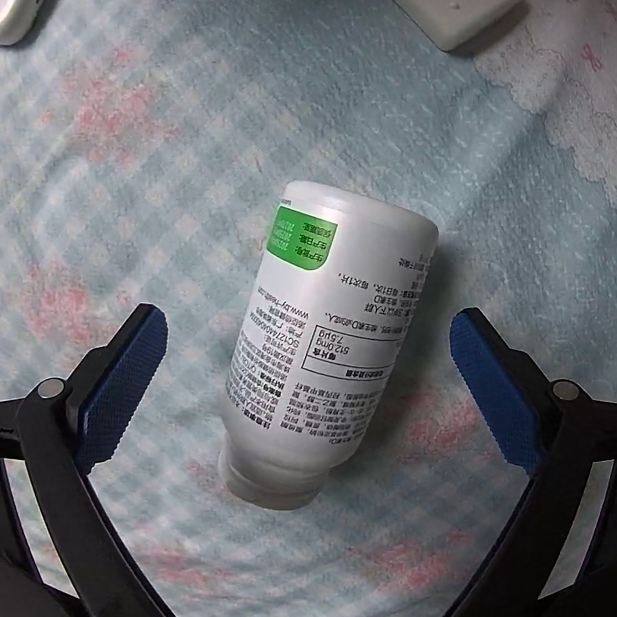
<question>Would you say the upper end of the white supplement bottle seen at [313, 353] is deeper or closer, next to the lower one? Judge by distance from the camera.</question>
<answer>Closer.</answer>
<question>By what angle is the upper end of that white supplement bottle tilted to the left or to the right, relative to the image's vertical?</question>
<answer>19 deg to the right.</answer>
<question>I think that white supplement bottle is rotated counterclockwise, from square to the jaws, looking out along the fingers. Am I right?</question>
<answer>No.</answer>
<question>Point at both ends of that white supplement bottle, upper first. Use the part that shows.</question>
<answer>[363, 196] and [258, 505]</answer>
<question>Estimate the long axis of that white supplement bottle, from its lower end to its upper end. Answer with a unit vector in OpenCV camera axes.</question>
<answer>(0.29, -0.93, -0.24)</answer>
